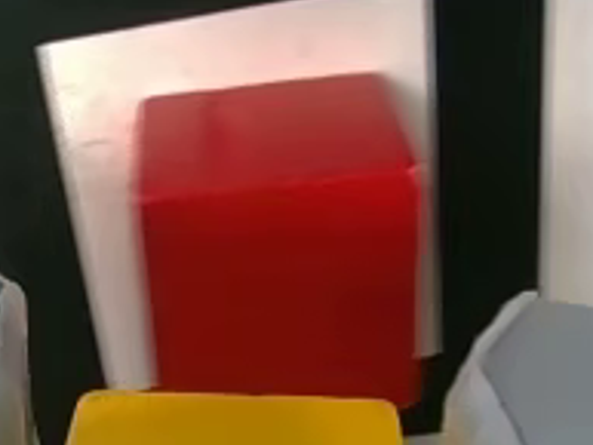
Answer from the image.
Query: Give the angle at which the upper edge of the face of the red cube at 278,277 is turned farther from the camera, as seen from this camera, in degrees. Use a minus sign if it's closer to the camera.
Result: -27
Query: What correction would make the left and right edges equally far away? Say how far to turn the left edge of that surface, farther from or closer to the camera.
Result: turn it farther from the camera by 5°
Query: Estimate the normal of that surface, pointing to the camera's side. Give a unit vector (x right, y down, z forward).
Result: x=0.09, y=0.42, z=-0.90
